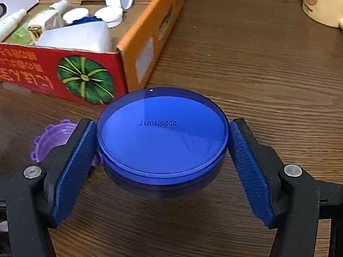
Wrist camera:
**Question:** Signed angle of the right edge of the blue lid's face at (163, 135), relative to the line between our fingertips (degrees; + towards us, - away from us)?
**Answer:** 1

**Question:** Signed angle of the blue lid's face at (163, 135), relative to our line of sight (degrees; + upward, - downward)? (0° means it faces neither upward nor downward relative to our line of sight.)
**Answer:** 43

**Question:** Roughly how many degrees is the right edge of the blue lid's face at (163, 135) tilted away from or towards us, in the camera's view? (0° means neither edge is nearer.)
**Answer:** Towards us by 1 deg.

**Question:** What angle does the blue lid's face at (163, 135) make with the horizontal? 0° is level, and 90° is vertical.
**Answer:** 9 deg.

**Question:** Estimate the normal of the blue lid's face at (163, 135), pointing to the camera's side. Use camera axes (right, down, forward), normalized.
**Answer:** [0.00, -0.70, -0.72]

